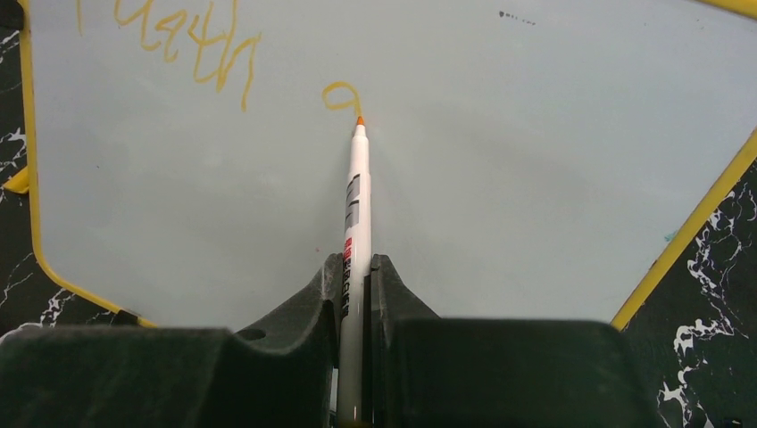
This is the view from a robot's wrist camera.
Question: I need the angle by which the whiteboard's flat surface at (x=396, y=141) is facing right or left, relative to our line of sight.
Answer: 12 deg left

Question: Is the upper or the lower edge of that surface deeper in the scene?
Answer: the lower edge

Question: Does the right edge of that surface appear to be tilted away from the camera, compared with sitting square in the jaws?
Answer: no

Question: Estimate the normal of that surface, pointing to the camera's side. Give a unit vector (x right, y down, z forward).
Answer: [-0.25, 0.35, -0.91]

